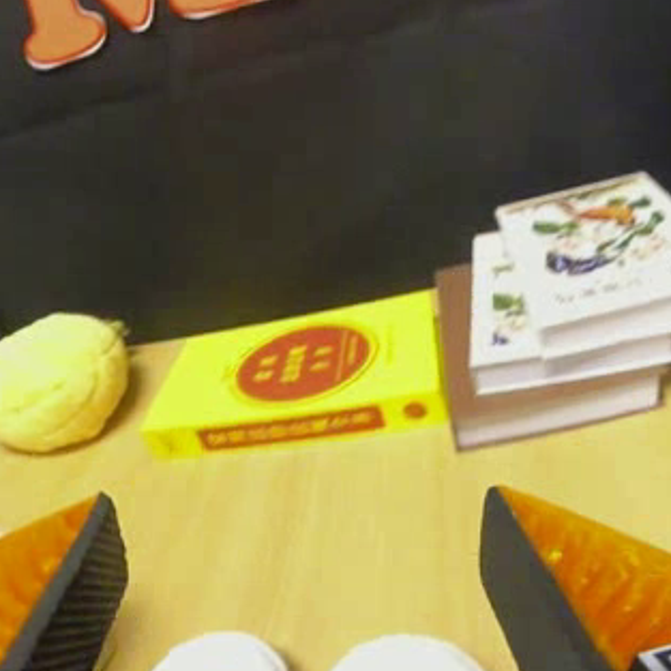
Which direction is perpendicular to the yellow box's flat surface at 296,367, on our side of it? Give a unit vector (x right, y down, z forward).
(-0.27, -0.82, -0.50)

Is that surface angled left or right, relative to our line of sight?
Left.

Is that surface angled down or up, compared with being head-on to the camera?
Up.

